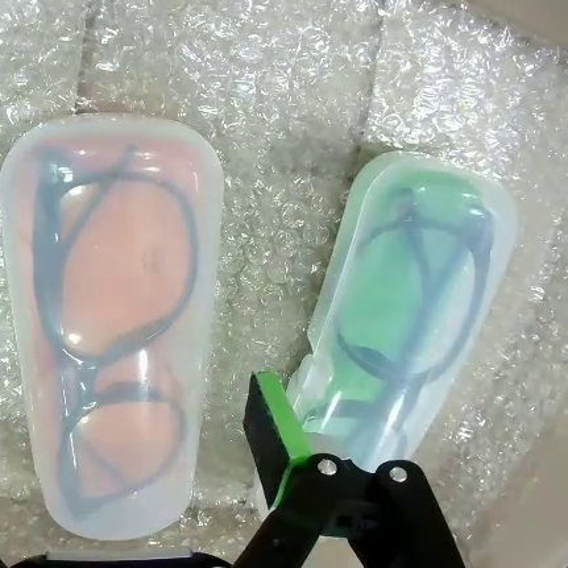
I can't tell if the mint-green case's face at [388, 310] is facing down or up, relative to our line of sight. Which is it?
down
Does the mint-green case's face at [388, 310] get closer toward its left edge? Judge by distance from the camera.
yes
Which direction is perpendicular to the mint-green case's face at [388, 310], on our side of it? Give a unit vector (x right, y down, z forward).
[0.14, 0.34, -0.93]
